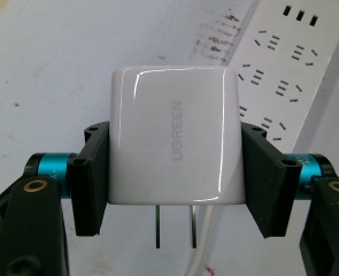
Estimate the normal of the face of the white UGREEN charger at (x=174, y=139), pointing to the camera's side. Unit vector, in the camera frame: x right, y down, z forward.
[0.06, -0.16, -0.99]
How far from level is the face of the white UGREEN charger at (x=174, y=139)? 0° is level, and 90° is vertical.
4°
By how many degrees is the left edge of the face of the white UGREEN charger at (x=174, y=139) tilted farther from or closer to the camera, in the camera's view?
4° closer
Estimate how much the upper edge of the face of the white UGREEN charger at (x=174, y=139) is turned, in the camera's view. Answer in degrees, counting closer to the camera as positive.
-9
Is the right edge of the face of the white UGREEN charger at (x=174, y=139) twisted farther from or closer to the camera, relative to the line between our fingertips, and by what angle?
1° closer
